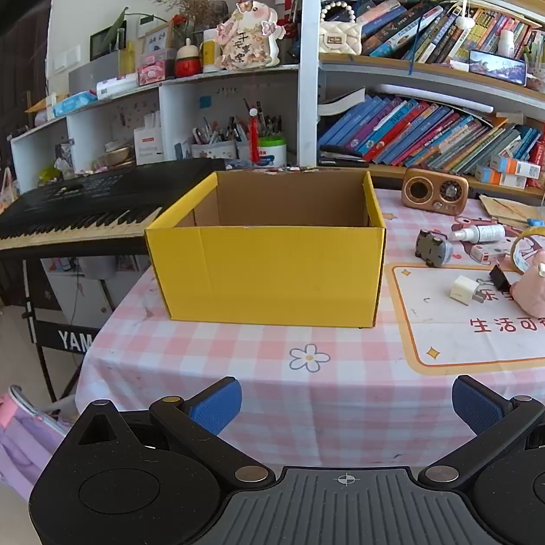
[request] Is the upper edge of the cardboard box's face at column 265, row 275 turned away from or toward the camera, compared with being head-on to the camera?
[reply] toward the camera
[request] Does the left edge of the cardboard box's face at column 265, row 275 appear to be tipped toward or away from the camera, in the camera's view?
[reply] away from the camera
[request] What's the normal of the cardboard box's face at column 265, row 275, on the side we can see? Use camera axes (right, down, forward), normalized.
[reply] [-0.17, 0.54, -0.83]
